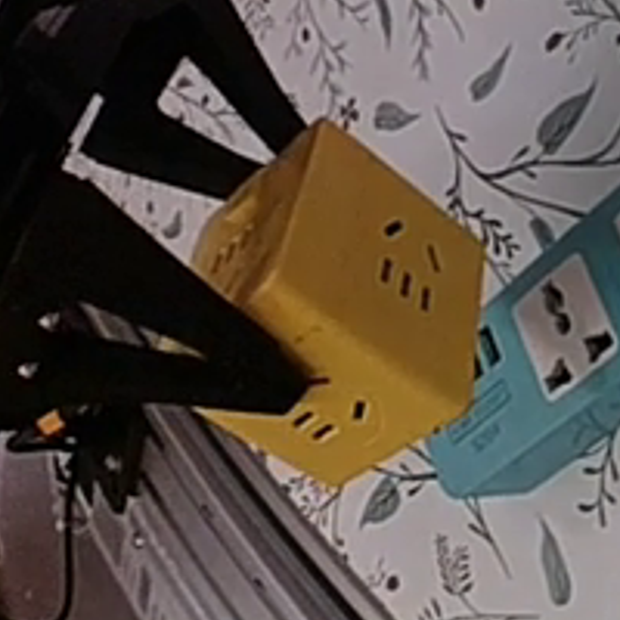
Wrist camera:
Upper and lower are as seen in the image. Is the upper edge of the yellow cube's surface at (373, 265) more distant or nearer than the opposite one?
more distant
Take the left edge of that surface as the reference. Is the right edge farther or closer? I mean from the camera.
farther
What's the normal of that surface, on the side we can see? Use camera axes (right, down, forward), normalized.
[0.56, -0.44, -0.70]
